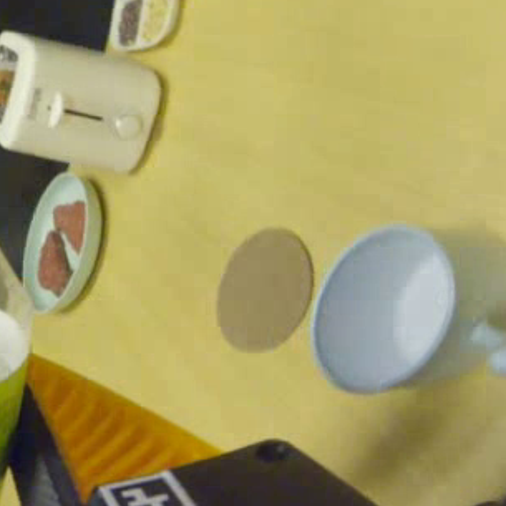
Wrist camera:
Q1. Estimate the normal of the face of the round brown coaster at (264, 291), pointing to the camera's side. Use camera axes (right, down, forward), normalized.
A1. [-0.77, -0.19, -0.61]

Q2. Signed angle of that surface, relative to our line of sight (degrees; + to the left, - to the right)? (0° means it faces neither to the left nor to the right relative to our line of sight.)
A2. 49

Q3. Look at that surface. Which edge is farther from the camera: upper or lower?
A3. upper

